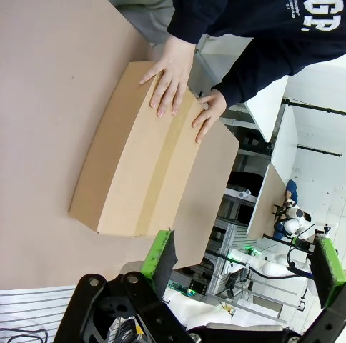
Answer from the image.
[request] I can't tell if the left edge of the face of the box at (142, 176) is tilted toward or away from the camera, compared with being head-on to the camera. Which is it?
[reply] toward
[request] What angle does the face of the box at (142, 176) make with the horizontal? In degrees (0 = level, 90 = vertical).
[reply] 1°
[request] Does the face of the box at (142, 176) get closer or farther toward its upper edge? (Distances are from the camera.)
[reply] closer
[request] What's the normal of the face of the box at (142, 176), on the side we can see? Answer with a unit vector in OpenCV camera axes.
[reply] [0.79, 0.22, -0.57]
